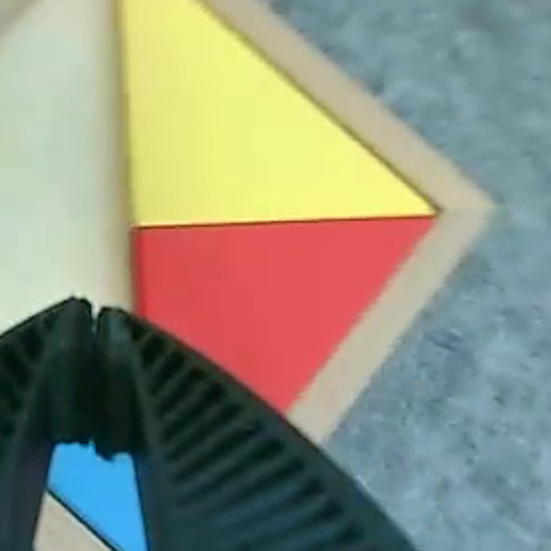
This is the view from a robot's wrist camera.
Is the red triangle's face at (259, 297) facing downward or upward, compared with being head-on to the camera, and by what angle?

6° up

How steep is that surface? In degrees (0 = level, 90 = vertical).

1°

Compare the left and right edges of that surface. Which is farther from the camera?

Right

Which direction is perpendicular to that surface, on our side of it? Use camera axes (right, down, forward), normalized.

[0.31, -0.12, -0.94]

